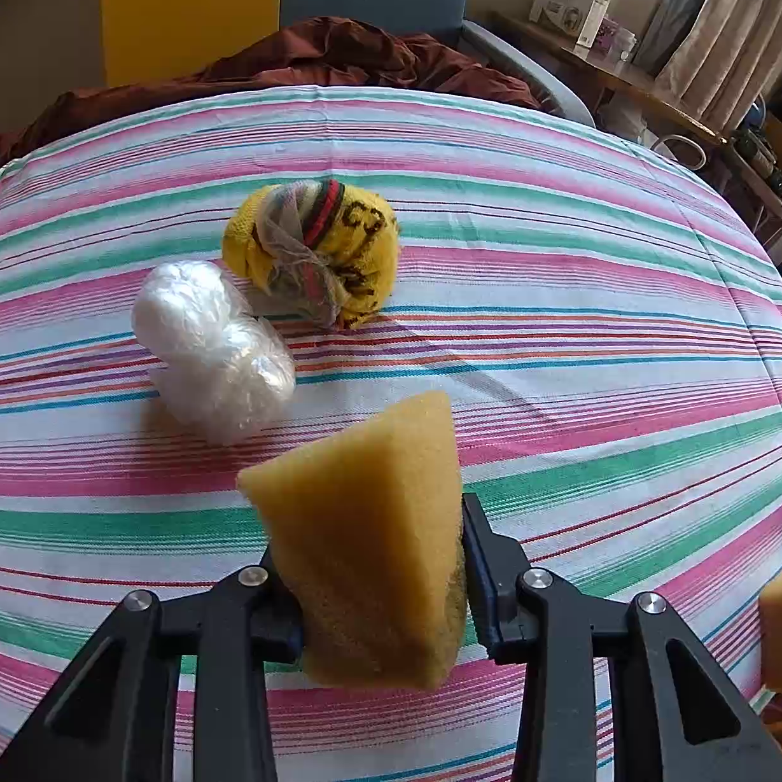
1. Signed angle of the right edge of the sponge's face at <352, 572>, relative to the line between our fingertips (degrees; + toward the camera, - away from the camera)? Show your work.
Normal (right, down, forward): x=-0.09, y=0.13, z=-0.99
Line between the fingertips: x=1.00, y=0.00, z=0.00
Result: 5
